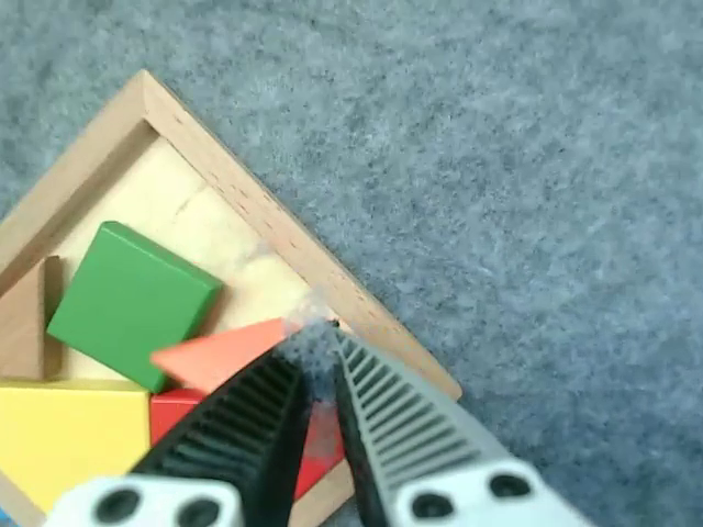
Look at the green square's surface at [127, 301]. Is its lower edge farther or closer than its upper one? Farther
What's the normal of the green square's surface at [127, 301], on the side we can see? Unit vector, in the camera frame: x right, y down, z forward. [-0.04, 0.10, -0.99]
